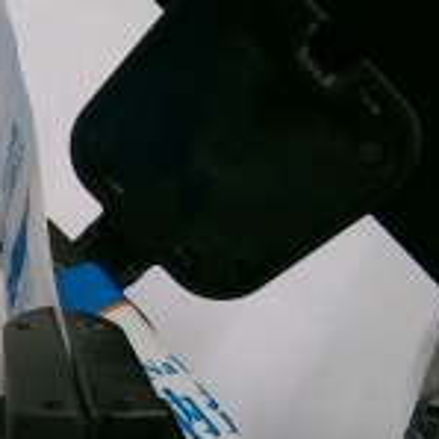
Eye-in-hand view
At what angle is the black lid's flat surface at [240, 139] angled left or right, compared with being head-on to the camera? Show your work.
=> Normal (right, down, forward): (-0.22, 0.32, -0.92)
Result: 11 degrees left
